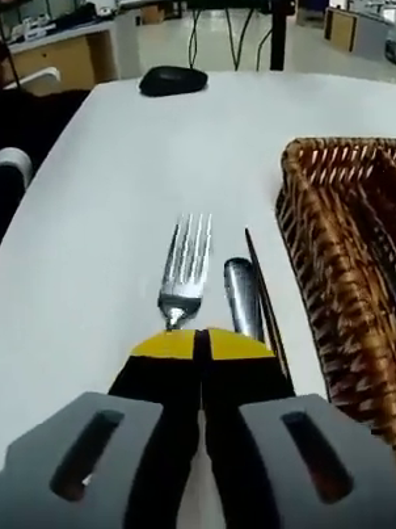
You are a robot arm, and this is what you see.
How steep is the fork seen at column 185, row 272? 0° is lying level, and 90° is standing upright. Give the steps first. Ends: lower column 174, row 331; upper column 196, row 213
Axis, upper to lower (right, down, forward): (-0.12, 0.79, -0.60)
Up: (-0.06, -0.56, -0.83)
Result: 4°.
